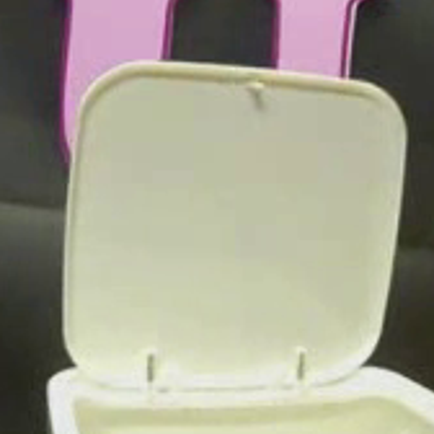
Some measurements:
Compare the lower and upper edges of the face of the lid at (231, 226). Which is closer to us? Upper
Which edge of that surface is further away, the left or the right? Right
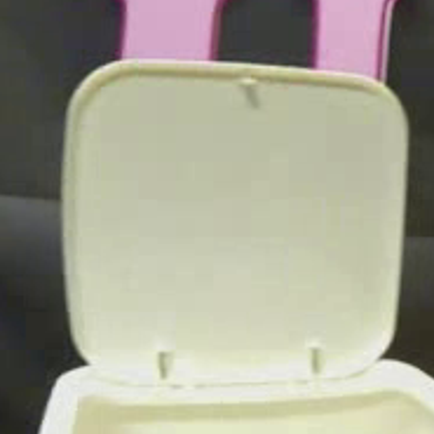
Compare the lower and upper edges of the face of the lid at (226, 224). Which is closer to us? Upper
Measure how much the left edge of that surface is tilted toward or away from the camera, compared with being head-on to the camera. Toward by 8 deg
